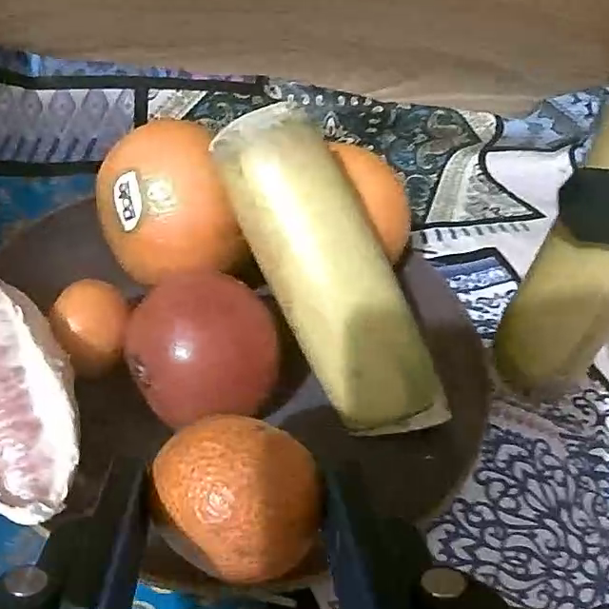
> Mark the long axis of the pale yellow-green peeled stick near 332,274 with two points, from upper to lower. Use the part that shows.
246,114 and 411,438
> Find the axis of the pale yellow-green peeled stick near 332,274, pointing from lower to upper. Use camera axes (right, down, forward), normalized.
(-0.45, -0.89, 0.02)
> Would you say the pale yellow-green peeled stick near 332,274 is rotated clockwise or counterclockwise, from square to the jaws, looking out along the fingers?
CCW
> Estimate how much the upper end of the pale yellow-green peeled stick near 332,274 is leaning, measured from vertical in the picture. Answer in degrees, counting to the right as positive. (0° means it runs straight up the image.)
-27
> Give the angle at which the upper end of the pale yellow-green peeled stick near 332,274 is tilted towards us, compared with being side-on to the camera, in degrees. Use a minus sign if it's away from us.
-3
